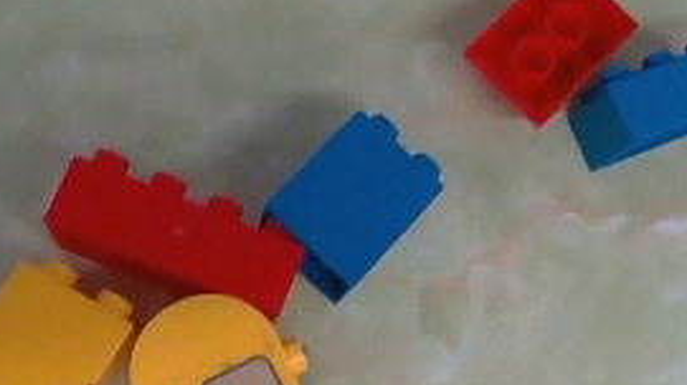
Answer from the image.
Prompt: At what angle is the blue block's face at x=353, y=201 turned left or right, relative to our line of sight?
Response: Right by 10°

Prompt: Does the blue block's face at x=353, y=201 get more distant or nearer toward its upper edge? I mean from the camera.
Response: More distant

